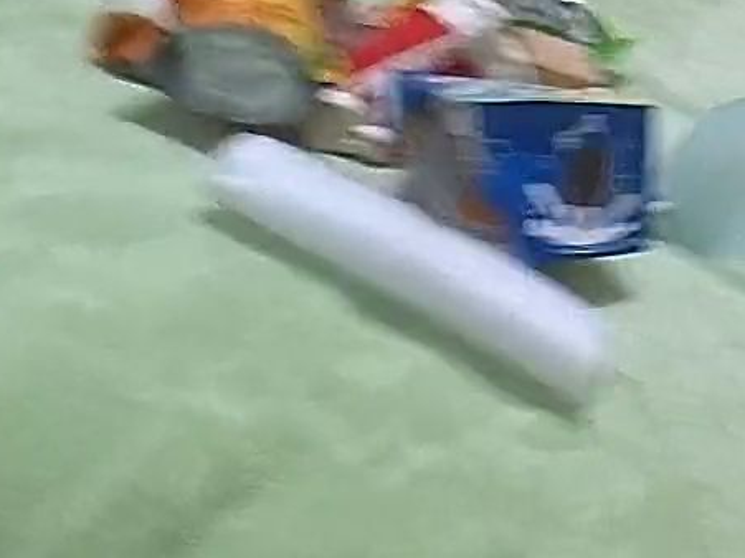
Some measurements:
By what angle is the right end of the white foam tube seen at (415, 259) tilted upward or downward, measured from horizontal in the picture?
29 degrees down
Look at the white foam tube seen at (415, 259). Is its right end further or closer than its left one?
Closer
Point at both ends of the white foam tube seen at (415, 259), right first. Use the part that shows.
(608, 374) and (216, 156)
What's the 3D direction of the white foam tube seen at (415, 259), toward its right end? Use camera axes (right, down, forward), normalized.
x=0.86, y=0.47, z=-0.20
